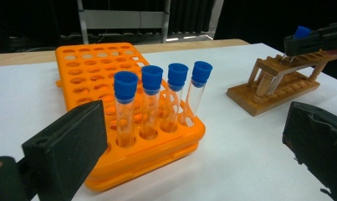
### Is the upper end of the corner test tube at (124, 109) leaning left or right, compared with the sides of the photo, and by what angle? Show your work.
Ends: upper (124, 71); lower (124, 147)
Result: 0 deg

